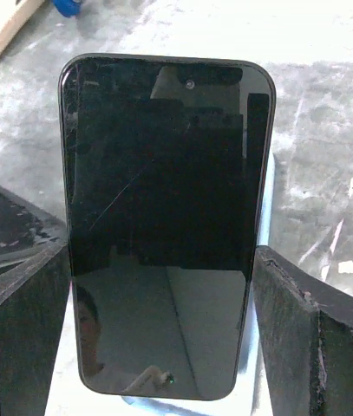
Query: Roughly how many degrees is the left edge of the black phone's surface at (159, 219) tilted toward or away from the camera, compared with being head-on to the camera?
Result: away by 4 degrees
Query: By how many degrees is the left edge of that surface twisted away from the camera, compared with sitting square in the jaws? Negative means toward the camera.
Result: 0
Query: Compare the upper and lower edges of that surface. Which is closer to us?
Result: upper
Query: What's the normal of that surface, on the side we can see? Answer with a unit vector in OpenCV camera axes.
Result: [-0.02, 0.36, -0.93]
